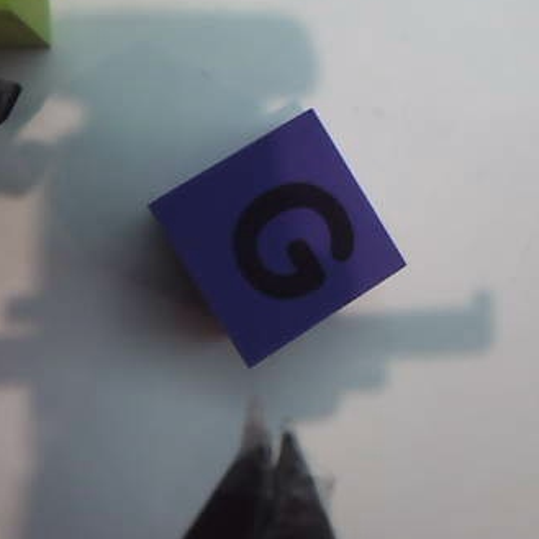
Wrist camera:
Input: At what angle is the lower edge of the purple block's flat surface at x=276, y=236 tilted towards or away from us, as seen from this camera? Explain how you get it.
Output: Normal (right, down, forward): [0.09, 0.11, -0.99]
Result: 4° away.
